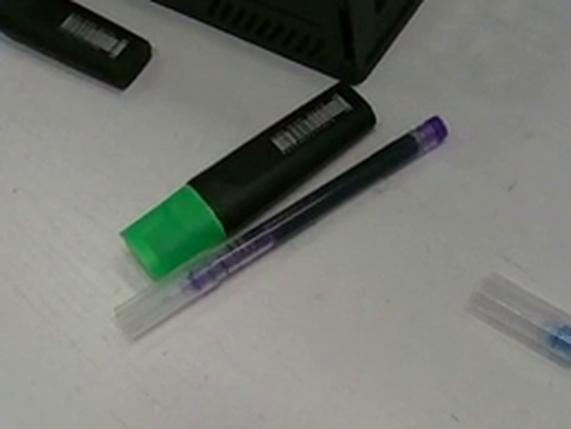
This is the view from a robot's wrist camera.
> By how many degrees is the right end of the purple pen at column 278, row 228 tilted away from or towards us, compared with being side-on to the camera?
6° away
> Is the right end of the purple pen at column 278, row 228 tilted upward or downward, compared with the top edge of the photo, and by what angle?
32° up
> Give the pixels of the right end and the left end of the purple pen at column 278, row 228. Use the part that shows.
column 445, row 125 and column 120, row 327
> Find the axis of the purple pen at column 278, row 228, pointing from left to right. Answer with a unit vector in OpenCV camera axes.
x=0.85, y=-0.52, z=0.12
